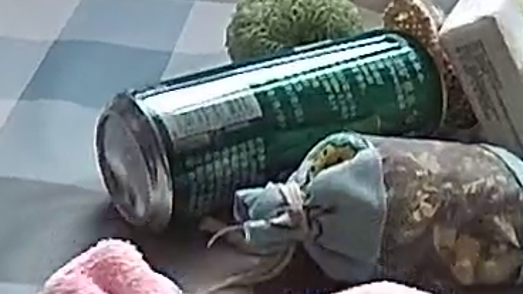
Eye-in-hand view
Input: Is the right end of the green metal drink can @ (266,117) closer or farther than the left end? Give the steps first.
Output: Ends: right (432,55); left (102,183)
Axis, left to right (right, down, forward): [0.82, -0.33, 0.47]
Result: farther
